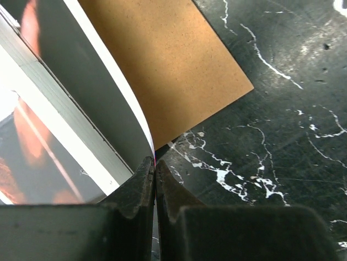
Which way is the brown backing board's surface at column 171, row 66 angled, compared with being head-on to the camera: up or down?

Down.

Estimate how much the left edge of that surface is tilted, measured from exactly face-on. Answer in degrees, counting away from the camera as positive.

15

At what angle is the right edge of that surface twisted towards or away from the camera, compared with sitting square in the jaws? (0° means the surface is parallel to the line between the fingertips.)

18° towards the camera.

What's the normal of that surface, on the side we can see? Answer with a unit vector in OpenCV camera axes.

[-0.25, 0.43, -0.86]

